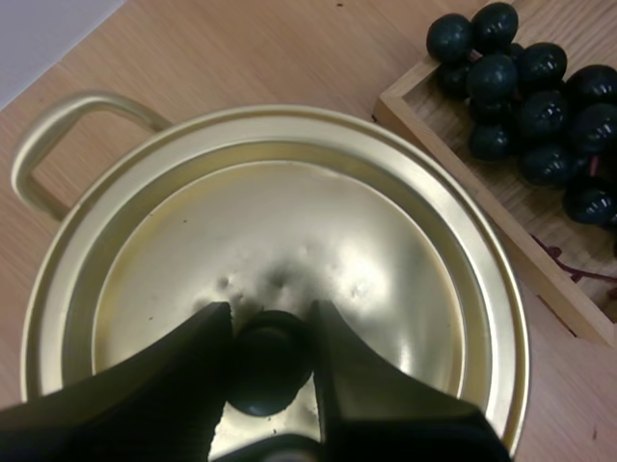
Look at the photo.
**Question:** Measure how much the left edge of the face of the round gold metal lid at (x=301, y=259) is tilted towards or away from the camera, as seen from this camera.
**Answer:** 5 deg away

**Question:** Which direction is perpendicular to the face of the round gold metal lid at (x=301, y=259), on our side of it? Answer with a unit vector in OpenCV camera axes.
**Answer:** x=-0.06, y=-0.06, z=-1.00

